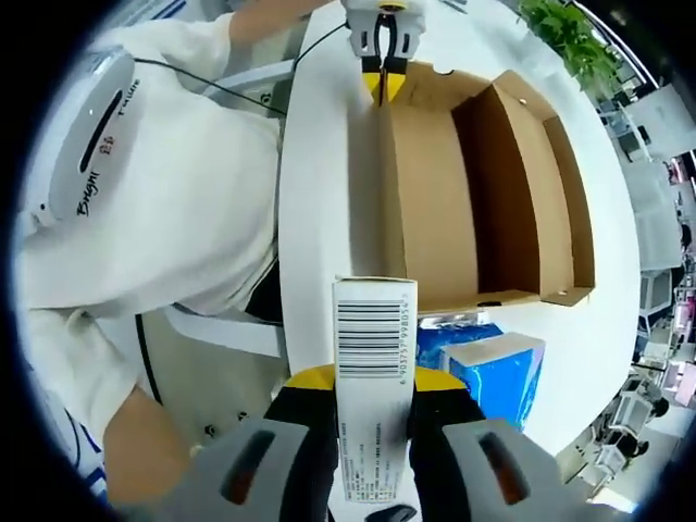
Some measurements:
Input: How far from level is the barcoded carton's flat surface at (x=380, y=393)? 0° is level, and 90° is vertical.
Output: 7°
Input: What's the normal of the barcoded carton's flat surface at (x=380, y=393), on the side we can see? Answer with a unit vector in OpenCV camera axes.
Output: [-0.08, -0.11, -0.99]
